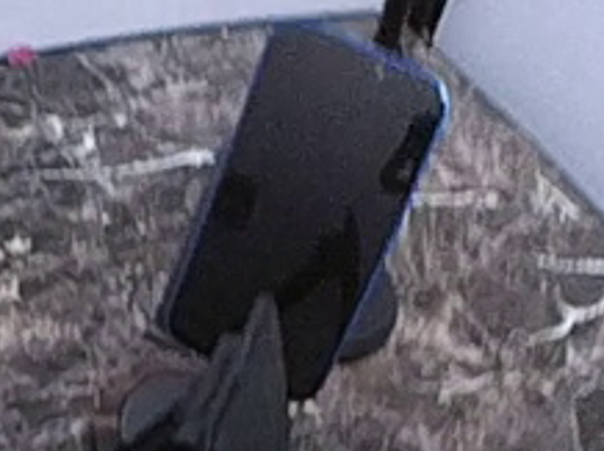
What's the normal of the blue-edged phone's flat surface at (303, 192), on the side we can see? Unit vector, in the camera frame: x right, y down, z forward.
(-0.19, 0.17, -0.97)
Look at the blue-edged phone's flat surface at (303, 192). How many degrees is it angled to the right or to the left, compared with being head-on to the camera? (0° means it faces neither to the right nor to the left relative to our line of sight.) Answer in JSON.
{"direction": "left", "degrees": 11}
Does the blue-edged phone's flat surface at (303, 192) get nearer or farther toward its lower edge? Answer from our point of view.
farther
